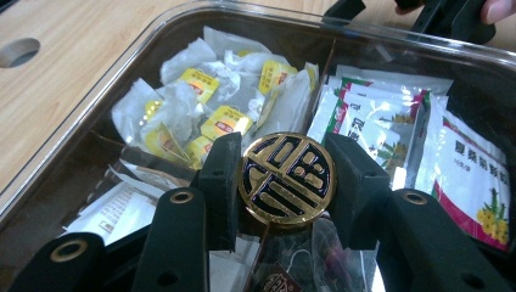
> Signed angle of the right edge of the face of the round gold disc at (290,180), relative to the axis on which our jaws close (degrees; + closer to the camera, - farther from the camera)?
3
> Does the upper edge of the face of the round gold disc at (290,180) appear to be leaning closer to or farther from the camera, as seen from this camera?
farther from the camera
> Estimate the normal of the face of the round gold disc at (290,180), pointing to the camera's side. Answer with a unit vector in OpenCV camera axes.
x=-0.05, y=-0.50, z=-0.86
